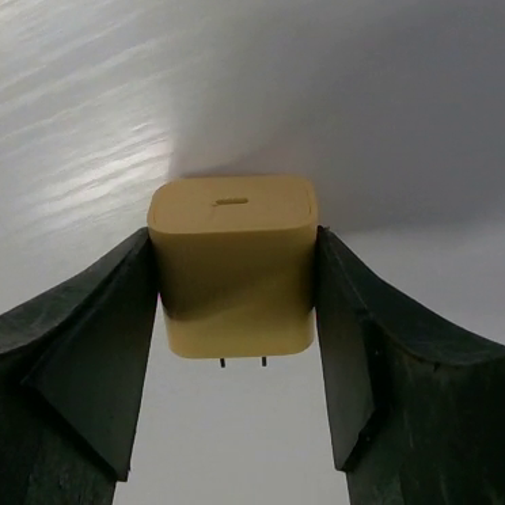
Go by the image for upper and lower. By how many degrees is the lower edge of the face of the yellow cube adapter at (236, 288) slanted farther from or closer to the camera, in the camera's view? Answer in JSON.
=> {"direction": "farther", "degrees": 38}
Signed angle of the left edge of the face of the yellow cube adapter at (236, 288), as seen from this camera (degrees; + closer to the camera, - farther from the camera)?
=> -3
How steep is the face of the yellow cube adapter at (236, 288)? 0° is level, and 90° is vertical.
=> 4 degrees
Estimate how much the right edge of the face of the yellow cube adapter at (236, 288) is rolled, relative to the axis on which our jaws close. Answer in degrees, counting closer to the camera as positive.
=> 0
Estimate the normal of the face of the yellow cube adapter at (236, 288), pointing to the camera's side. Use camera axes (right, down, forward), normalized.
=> [-0.02, 0.56, -0.83]
